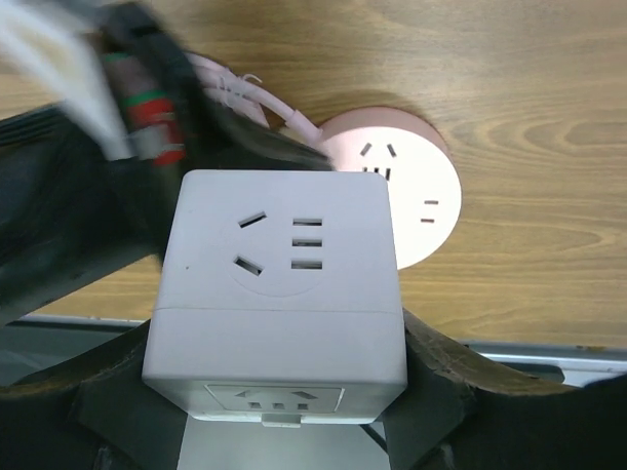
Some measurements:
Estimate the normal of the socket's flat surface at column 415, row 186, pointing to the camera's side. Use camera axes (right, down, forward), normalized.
x=-0.08, y=0.62, z=-0.78
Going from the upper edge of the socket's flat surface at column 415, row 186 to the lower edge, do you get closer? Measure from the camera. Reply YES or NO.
NO
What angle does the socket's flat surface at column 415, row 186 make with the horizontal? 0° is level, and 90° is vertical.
1°.
